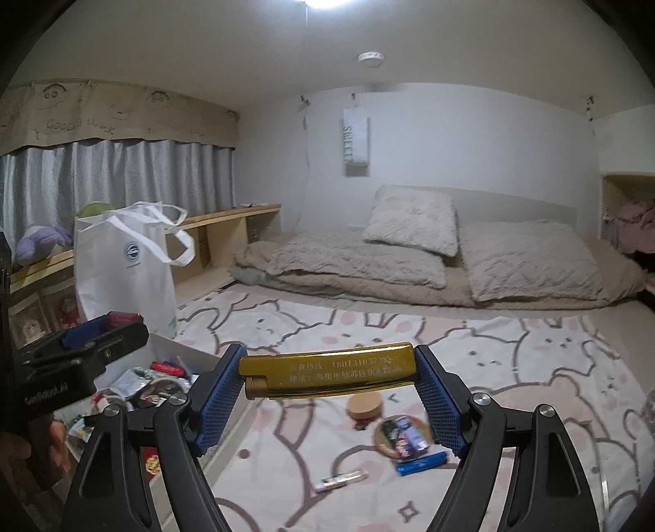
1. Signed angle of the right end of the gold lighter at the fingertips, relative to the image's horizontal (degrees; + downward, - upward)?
-5
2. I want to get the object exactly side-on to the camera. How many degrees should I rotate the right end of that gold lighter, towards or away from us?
Turn it towards us by 3 degrees
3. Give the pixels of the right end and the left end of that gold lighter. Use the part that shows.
415,362 and 239,378
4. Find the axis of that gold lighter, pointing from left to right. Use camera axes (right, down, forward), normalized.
x=0.99, y=-0.06, z=0.08
